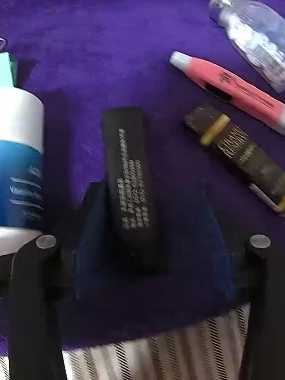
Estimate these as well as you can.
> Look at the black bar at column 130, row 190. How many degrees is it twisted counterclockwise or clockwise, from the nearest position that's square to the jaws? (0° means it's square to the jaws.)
13 degrees counterclockwise.
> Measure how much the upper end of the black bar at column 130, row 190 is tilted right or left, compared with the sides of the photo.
9 degrees left.
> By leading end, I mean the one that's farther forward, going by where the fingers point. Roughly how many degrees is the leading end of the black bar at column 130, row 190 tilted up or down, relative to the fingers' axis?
50 degrees up.
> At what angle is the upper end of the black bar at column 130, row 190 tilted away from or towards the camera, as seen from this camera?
12 degrees away.
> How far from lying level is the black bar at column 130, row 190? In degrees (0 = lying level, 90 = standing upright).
1 degree.
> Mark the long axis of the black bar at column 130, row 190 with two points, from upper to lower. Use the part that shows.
column 119, row 107 and column 144, row 273
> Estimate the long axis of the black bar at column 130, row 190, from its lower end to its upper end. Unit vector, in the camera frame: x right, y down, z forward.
(-0.16, -0.97, 0.18)
